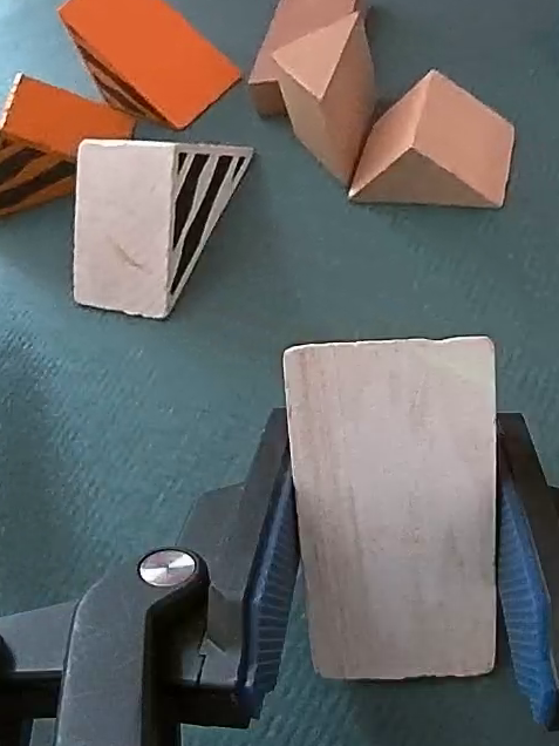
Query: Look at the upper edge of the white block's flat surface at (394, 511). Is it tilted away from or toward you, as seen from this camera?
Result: toward me
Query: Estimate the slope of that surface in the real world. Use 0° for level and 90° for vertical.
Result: 44°
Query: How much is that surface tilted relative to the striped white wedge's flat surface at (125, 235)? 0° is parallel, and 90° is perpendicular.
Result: 14°
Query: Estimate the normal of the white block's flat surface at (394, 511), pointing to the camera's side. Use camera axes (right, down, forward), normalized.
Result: [-0.21, 0.23, -0.95]
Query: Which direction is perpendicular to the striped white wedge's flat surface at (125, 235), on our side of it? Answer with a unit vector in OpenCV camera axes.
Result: [-0.43, 0.24, -0.87]
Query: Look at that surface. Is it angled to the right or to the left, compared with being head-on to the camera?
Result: to the left
